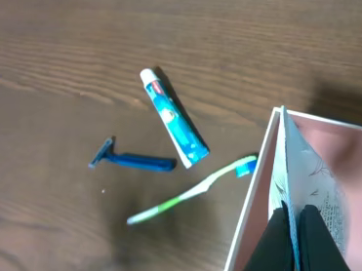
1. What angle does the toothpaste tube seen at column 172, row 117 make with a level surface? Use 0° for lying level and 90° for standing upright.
6°.
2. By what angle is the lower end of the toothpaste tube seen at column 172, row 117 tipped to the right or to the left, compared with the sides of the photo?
31° to the right.
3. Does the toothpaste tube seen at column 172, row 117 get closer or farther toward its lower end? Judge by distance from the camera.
Closer.
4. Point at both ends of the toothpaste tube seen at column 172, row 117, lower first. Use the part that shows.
column 198, row 161 and column 144, row 69
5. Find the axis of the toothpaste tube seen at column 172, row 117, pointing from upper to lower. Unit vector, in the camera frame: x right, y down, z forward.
(0.46, 0.81, -0.36)
